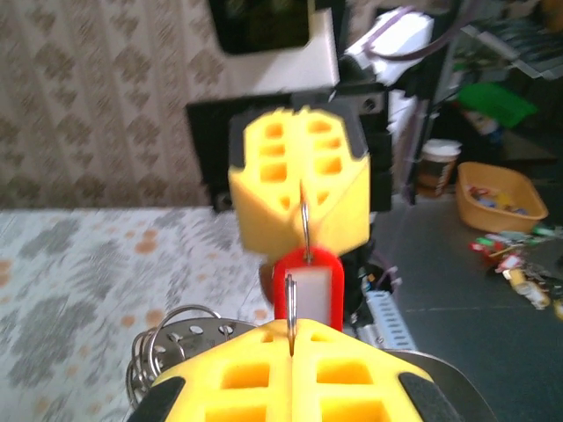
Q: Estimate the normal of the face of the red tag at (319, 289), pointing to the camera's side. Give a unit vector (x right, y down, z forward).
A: [0.06, 0.43, -0.90]
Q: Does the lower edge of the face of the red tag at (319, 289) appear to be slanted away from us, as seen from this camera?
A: yes
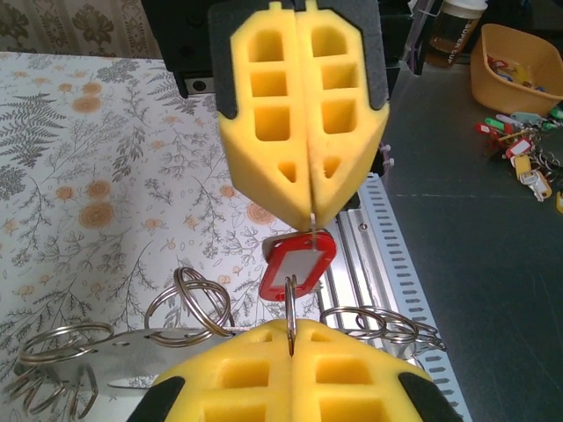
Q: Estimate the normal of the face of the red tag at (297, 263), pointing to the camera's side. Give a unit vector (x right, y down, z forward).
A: [0.08, 0.80, -0.60]
